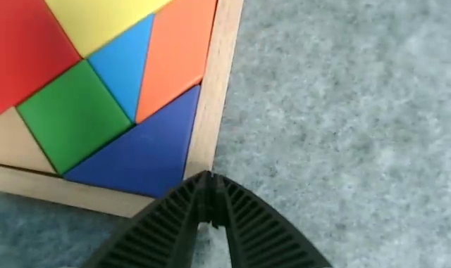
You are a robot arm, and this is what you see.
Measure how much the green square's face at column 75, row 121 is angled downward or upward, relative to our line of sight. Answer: 9 degrees up
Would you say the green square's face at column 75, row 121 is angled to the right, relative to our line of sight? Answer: no
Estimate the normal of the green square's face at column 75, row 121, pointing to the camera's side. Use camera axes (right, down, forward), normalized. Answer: x=-0.08, y=-0.09, z=-0.99
